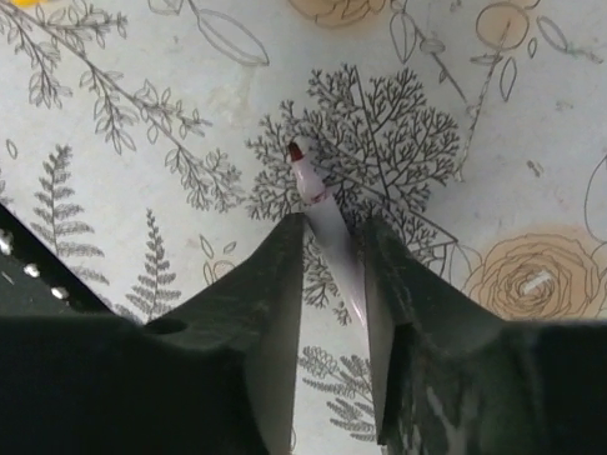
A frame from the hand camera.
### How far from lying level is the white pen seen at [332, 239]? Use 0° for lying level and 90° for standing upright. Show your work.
Ends: upper [293, 142]; lower [373, 340]
Axis, lower to upper (right, down, forward): (-0.34, -0.79, -0.51)
Up: (-0.09, 0.47, -0.88)
Result: 6 degrees

